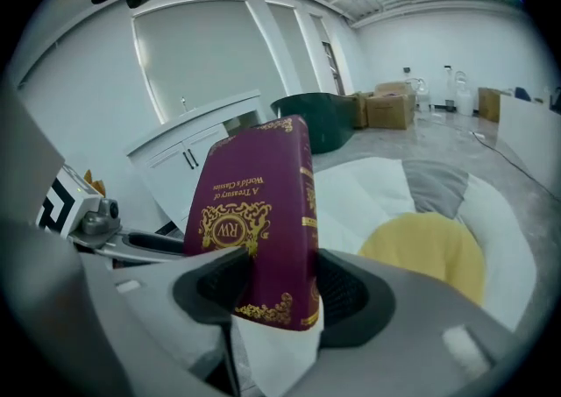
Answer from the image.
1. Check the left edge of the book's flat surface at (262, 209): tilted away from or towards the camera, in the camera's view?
away from the camera
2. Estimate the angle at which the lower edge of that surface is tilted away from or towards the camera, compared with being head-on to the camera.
towards the camera by 14°
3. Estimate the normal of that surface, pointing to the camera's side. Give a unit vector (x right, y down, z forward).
x=-0.36, y=-0.28, z=-0.89
